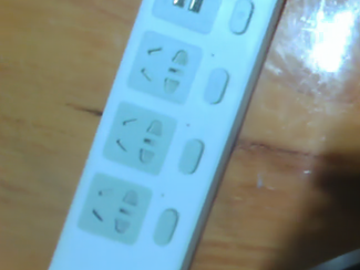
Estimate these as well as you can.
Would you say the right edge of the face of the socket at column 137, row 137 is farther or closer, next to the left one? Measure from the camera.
closer
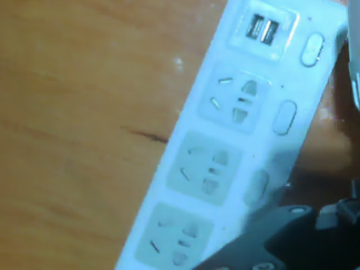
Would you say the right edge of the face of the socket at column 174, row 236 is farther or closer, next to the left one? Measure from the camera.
closer
